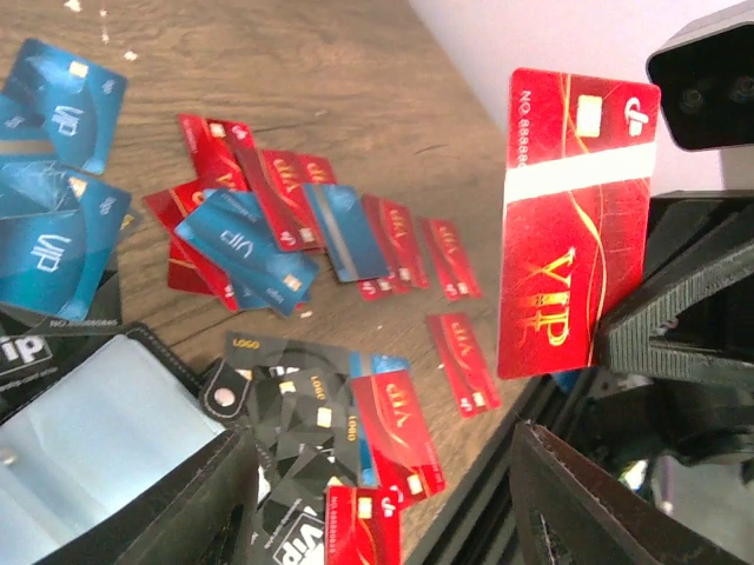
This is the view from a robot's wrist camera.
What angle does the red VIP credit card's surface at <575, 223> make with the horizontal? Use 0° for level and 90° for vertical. 43°
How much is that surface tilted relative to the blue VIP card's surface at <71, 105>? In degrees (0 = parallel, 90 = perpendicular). 43°
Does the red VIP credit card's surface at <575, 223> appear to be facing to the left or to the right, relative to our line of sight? right
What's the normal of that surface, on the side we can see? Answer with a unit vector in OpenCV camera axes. x=0.31, y=0.17, z=-0.94
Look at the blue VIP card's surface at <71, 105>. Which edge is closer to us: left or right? left
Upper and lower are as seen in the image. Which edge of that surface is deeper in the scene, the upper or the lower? upper
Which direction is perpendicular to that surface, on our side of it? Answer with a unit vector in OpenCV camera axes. x=0.59, y=-0.45, z=-0.67
